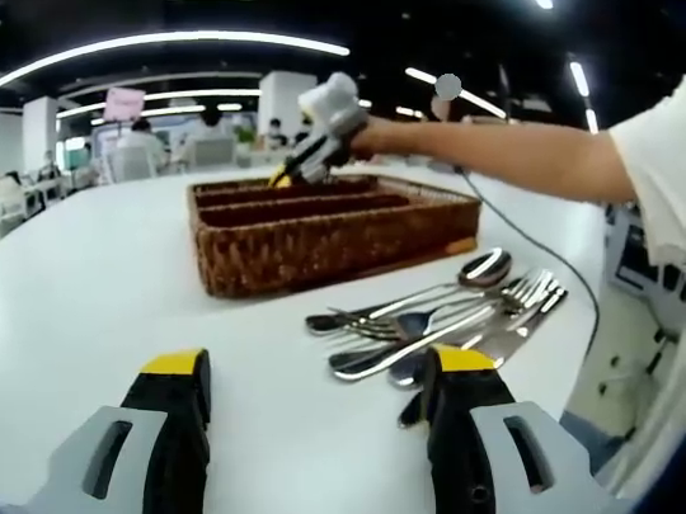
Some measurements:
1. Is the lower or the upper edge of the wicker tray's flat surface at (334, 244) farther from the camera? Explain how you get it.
Normal (right, down, forward): (0.55, 0.33, -0.77)
Result: lower
